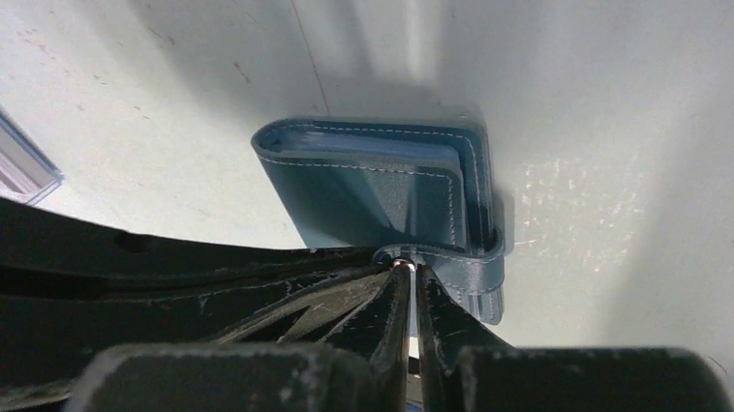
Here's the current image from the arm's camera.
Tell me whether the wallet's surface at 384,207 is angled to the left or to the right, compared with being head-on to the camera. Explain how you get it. Normal (right, down, forward): [-0.39, 0.64, -0.66]
Result: to the left
